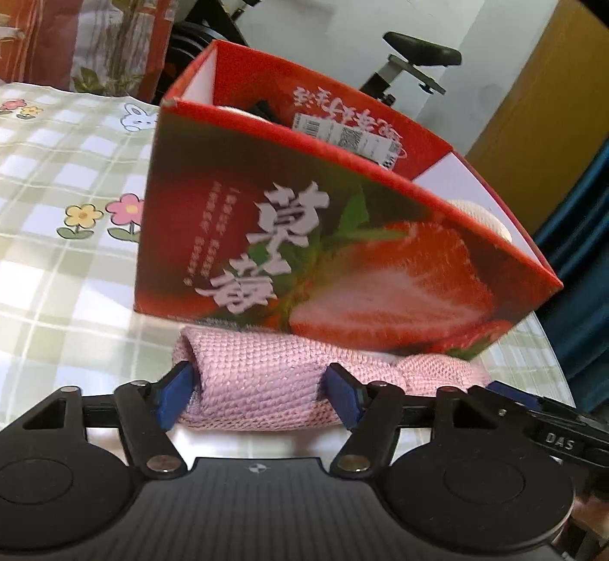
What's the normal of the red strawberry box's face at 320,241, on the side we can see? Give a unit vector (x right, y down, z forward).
[0.12, 0.73, -0.67]
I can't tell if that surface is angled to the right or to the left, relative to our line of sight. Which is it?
Right
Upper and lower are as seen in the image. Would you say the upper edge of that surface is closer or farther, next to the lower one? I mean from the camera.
Closer
